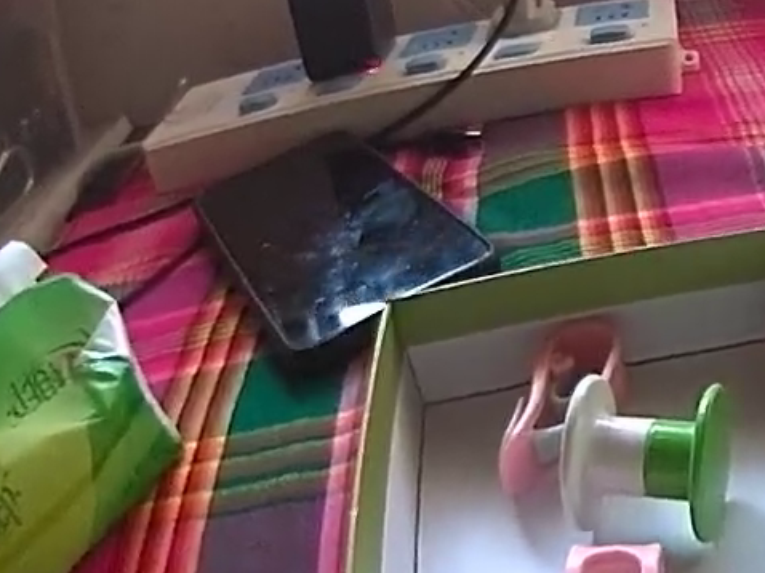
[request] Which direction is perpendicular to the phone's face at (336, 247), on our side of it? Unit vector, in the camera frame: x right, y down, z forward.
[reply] [-0.28, -0.82, -0.50]
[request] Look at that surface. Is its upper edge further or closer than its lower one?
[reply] further
